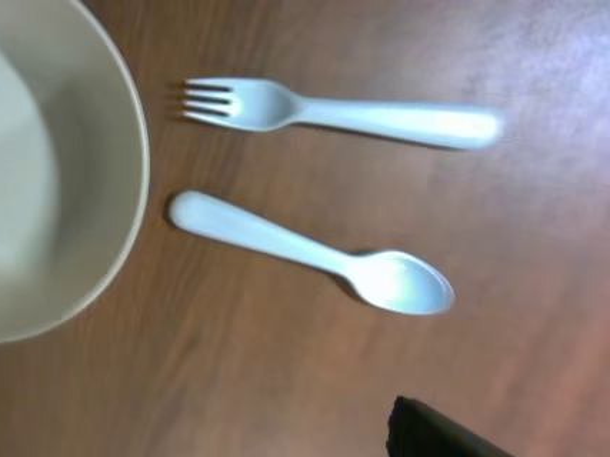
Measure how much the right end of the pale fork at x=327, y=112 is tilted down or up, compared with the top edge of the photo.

6 degrees down

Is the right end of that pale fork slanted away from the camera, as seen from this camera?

yes

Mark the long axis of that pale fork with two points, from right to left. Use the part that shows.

x=500, y=132 and x=184, y=97

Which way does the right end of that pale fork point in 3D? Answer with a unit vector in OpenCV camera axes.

[0.95, 0.12, 0.27]

